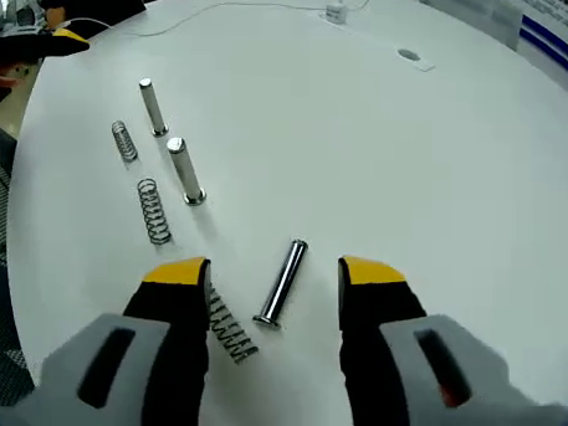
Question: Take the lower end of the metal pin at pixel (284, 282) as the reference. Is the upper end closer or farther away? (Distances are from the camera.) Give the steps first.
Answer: Ends: upper (301, 240); lower (265, 324)
Axis, lower to upper (right, down, forward): x=0.35, y=-0.77, z=0.53
Result: Farther away.

